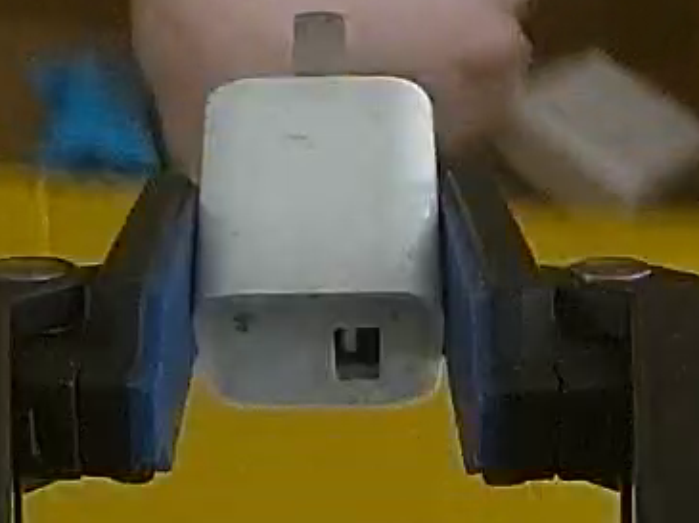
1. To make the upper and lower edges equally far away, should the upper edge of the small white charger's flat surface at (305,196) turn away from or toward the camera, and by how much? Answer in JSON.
{"turn": "toward", "degrees": 35}
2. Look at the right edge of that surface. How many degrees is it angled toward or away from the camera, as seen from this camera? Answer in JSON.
{"direction": "toward", "degrees": 4}
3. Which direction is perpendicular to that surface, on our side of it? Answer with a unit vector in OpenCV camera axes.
(-0.04, -0.54, -0.84)
